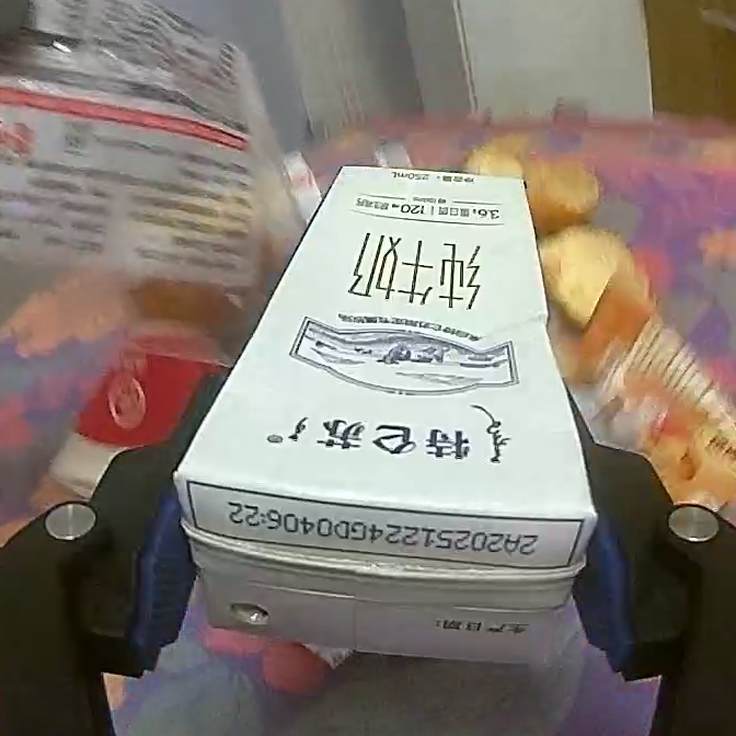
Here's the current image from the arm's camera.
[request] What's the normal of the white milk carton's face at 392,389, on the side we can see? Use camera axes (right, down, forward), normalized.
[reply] [0.01, -0.82, -0.58]
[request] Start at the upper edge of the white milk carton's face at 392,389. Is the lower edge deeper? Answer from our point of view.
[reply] no
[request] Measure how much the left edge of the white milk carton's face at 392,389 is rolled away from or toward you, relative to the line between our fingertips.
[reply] toward me by 1°
